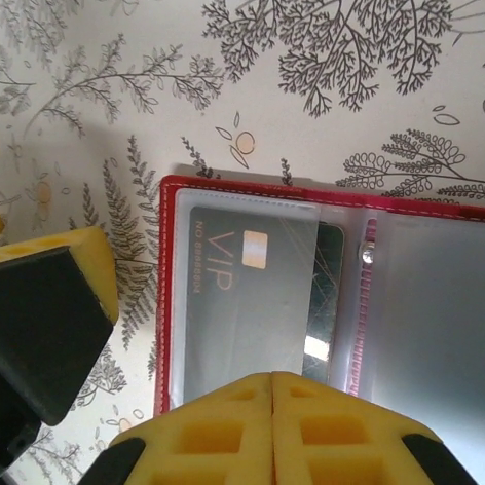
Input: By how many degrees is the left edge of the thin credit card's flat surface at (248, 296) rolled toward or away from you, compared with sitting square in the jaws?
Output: away from me by 32°
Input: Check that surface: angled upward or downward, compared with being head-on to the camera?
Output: downward
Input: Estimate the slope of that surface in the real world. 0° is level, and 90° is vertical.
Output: 1°
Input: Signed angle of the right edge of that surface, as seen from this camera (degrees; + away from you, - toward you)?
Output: -36
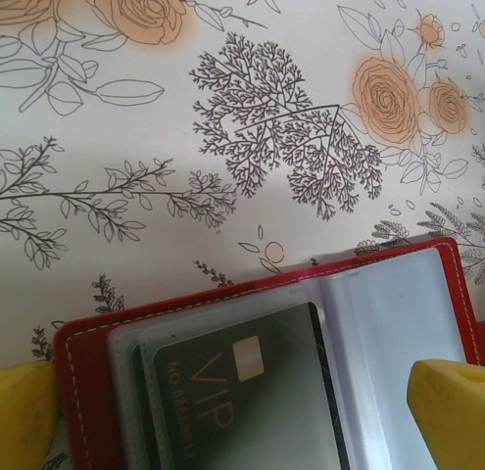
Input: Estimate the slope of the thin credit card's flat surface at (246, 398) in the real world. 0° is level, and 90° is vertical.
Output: 2°
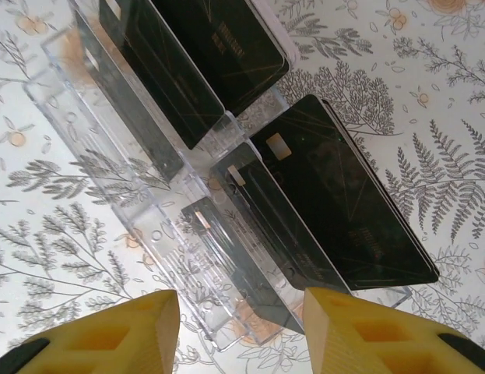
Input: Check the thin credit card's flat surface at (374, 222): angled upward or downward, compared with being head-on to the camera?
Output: downward
